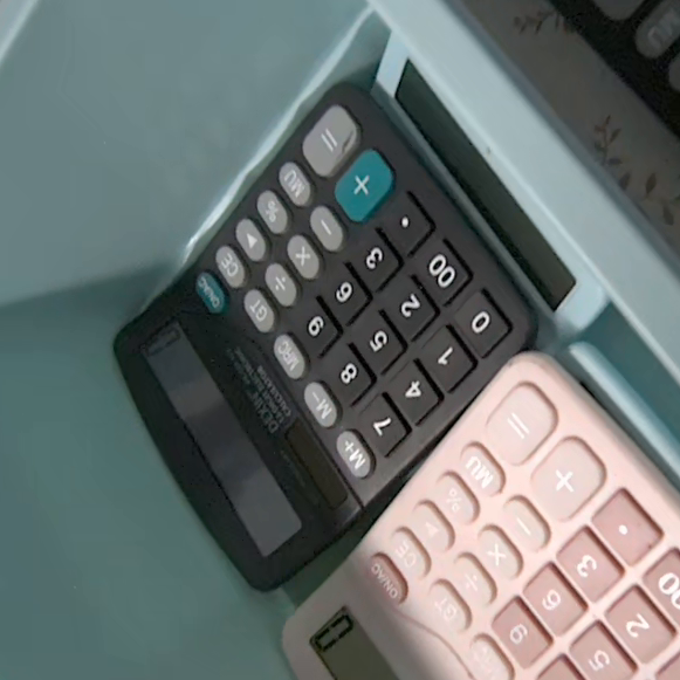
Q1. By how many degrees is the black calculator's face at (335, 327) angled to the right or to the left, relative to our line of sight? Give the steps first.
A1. Normal (right, down, forward): [-0.56, 0.04, -0.83]
Result: to the left by 35 deg

